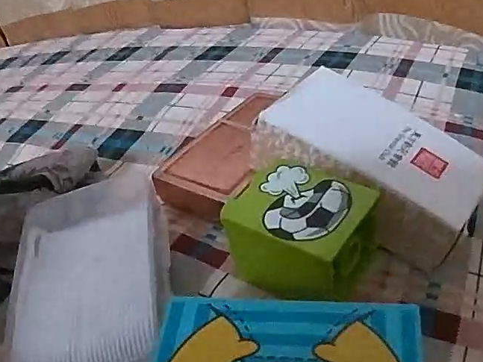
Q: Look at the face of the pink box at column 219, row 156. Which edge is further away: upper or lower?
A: Upper.
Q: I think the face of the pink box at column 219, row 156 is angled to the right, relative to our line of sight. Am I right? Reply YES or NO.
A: NO
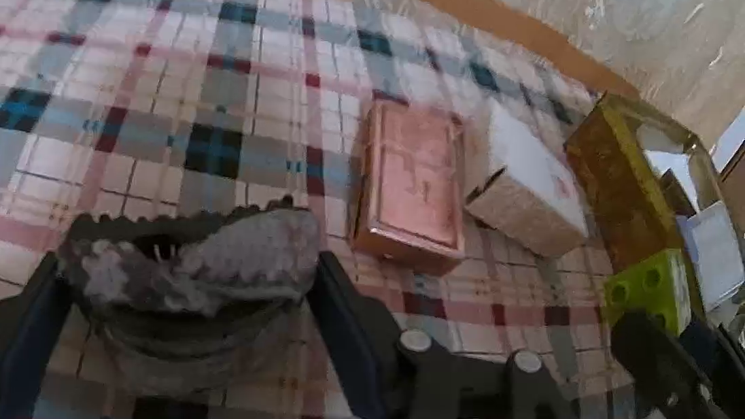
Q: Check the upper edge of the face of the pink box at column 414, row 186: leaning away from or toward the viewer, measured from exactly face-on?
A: Away.
